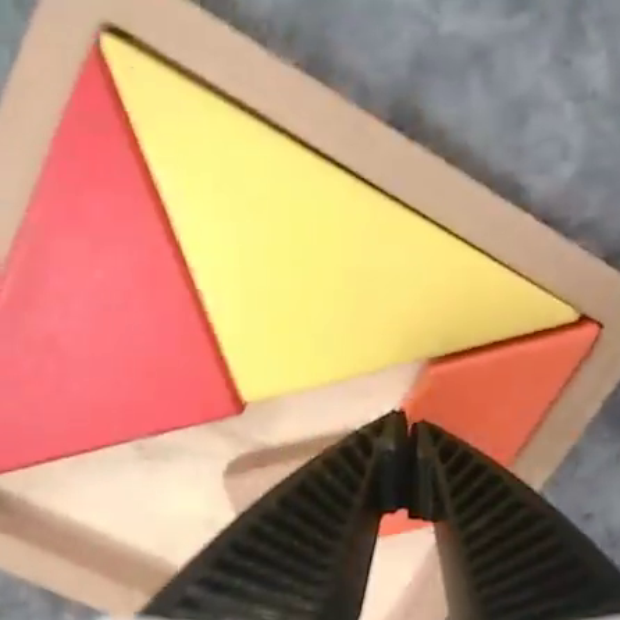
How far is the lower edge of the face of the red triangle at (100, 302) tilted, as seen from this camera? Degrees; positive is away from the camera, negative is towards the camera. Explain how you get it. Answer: Normal (right, down, forward): x=-0.19, y=0.24, z=-0.95
Result: 15
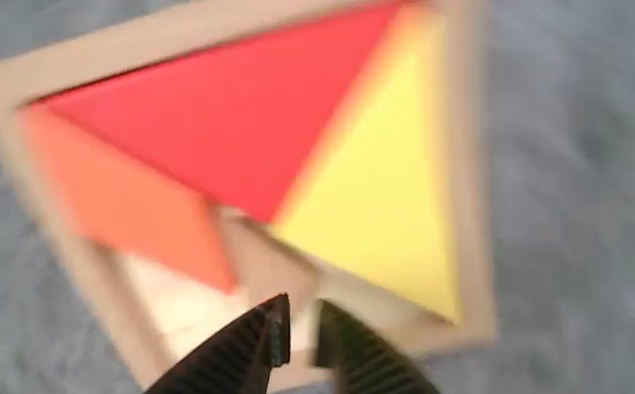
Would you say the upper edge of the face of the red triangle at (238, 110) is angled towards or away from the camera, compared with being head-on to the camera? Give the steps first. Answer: Normal (right, down, forward): x=0.02, y=0.33, z=-0.94
Result: towards the camera
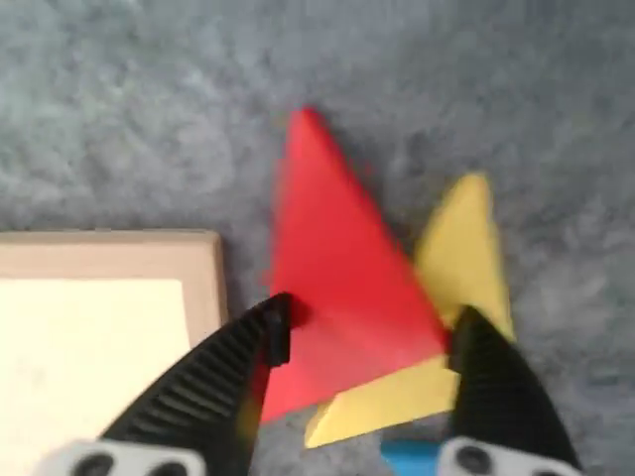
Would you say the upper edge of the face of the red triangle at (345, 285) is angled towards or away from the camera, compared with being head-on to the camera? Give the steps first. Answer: Normal (right, down, forward): x=-0.31, y=0.34, z=-0.89
Result: towards the camera
